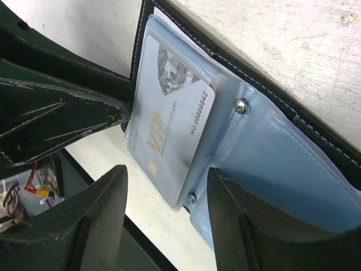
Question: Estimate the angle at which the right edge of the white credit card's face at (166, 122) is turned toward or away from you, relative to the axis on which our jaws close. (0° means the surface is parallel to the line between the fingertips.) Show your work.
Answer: Normal (right, down, forward): [-0.79, 0.28, -0.55]
Line between the fingertips: [1.00, 0.00, 0.03]
Result: 54 degrees toward me

